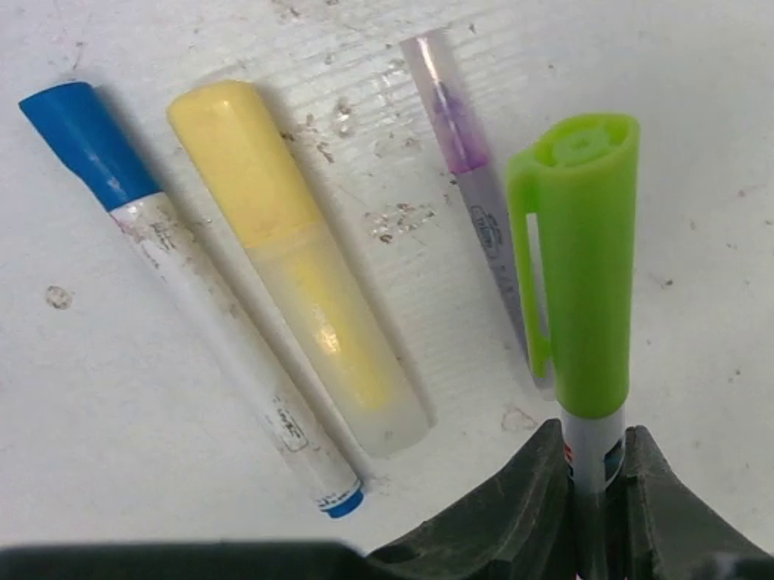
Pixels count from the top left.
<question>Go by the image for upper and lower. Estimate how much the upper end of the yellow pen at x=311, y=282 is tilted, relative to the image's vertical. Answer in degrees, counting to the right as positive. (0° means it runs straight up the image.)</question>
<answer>-29</answer>
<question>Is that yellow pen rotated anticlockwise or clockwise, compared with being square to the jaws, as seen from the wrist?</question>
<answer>anticlockwise</answer>
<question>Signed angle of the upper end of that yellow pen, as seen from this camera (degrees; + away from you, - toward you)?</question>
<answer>-13</answer>
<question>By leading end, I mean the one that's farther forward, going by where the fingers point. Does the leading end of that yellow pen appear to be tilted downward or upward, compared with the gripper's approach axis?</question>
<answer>up</answer>
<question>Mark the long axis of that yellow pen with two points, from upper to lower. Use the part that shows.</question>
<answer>x=203, y=86 and x=402, y=448</answer>
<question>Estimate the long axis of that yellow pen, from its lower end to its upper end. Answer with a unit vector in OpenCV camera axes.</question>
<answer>(-0.40, -0.88, -0.25)</answer>
